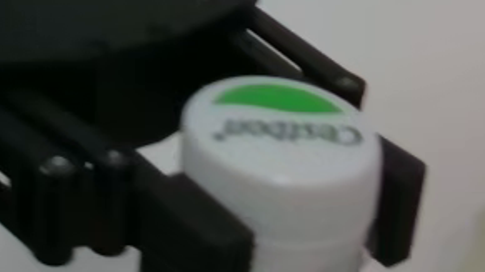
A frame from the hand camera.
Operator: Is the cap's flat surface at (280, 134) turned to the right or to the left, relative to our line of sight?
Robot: right
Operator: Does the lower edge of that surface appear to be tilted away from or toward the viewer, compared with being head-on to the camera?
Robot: toward
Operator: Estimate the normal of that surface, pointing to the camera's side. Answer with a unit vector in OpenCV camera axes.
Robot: (0.08, -0.83, -0.55)
